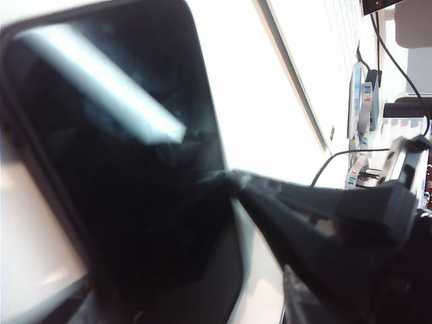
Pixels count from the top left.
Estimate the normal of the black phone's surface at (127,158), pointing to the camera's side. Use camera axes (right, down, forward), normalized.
(0.84, 0.11, -0.52)
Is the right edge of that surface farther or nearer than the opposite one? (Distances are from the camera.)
Farther
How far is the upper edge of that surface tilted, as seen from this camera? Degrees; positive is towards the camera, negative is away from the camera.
8
